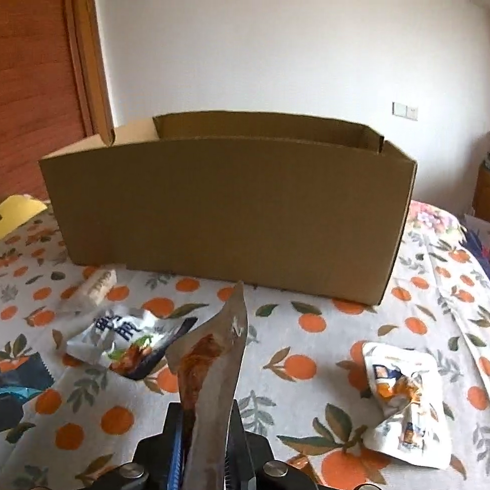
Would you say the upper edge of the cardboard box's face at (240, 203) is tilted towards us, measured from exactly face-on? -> Yes.
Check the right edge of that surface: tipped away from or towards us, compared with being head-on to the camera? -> Towards us.
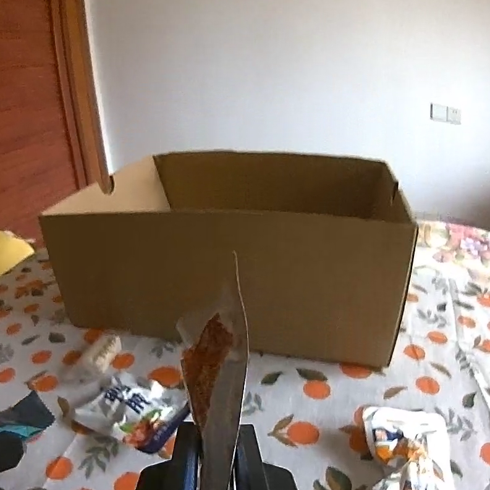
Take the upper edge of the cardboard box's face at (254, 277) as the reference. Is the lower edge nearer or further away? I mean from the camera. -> Further away.
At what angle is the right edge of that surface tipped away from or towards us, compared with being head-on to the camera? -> 15° towards us.
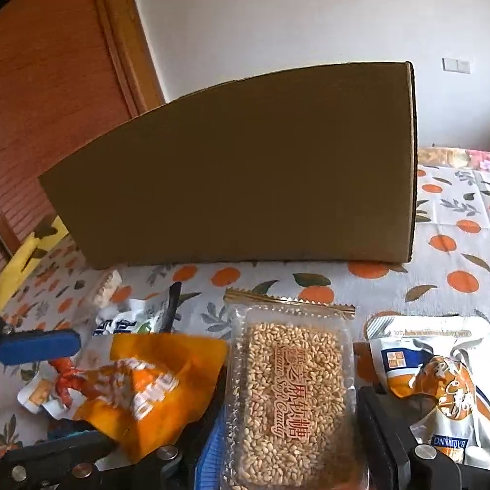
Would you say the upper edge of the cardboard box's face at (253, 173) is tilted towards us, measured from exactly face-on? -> Yes.
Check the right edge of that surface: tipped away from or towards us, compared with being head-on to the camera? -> Towards us.
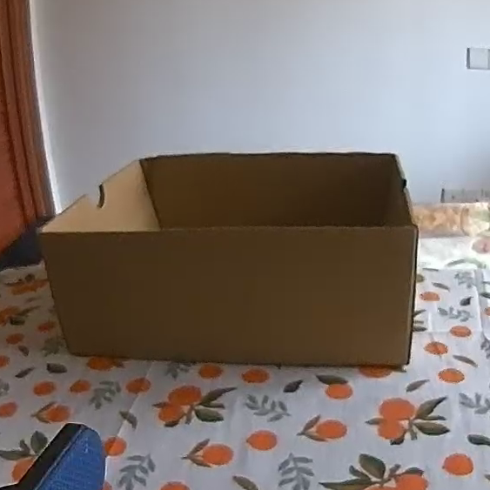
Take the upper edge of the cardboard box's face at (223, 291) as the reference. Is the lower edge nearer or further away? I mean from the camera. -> Further away.
